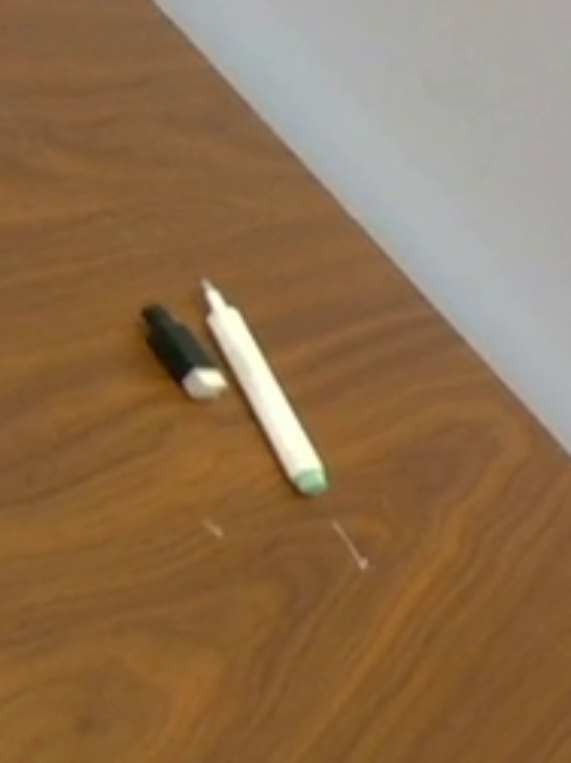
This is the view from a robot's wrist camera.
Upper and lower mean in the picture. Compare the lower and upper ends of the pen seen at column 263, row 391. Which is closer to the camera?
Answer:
lower
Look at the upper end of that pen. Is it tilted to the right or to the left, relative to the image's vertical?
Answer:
left
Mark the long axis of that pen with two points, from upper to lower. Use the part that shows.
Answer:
column 203, row 281 and column 318, row 494
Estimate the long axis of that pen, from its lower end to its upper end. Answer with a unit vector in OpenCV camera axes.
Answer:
(-0.34, -0.75, 0.57)
